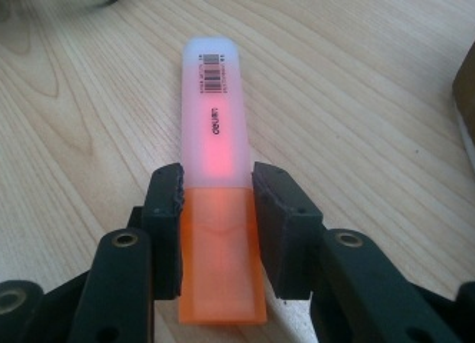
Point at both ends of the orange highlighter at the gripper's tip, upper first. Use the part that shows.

(x=207, y=36) and (x=224, y=324)

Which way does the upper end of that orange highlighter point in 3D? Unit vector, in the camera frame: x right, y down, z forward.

[-0.08, -0.87, 0.48]

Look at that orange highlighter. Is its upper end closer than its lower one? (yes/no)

No

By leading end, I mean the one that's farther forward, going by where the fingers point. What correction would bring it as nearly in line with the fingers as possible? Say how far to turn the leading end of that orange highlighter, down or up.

Turn it 43 deg down

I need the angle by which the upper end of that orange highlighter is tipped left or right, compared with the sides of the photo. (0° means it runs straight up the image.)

3 deg left

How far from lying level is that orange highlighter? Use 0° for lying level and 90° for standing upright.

1 deg

